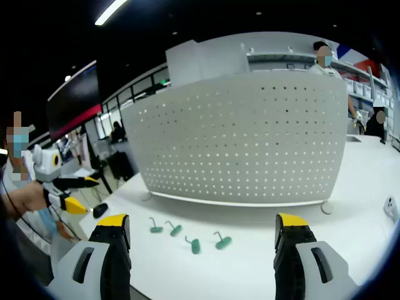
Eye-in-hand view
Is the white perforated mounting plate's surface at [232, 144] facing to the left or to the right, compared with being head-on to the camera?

left

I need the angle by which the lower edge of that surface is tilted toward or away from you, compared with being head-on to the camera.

away by 22°

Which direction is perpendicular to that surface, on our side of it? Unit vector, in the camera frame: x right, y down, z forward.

[-0.35, 0.41, -0.84]

